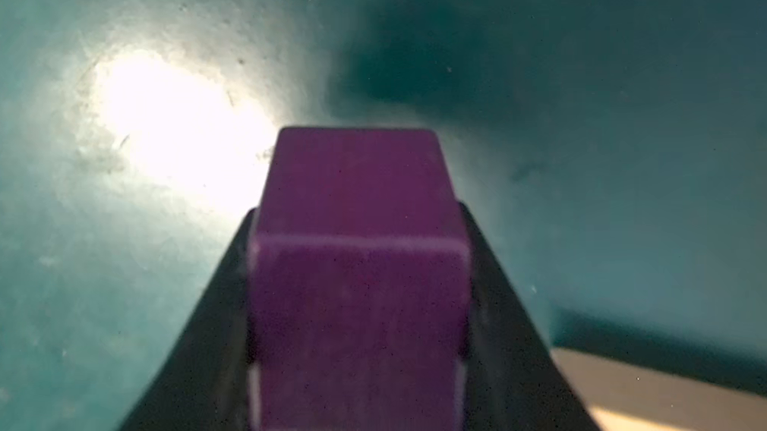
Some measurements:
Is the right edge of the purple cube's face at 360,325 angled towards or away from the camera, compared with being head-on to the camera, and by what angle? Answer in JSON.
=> {"direction": "away", "degrees": 3}
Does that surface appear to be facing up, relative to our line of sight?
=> no
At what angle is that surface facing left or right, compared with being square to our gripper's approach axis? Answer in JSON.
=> {"direction": "right", "degrees": 1}
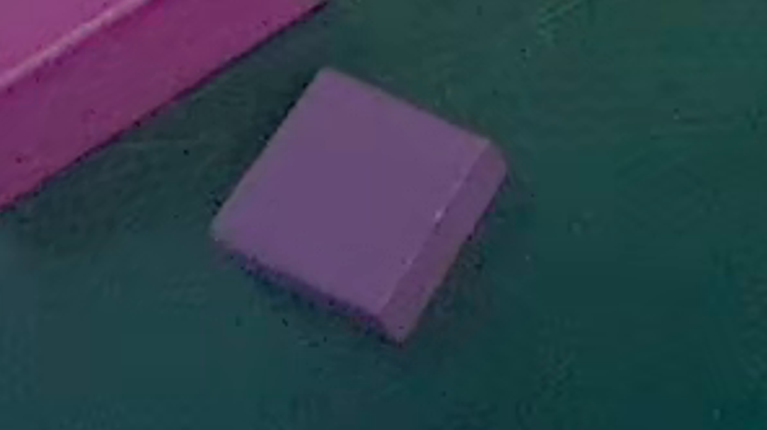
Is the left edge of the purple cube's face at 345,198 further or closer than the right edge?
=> further
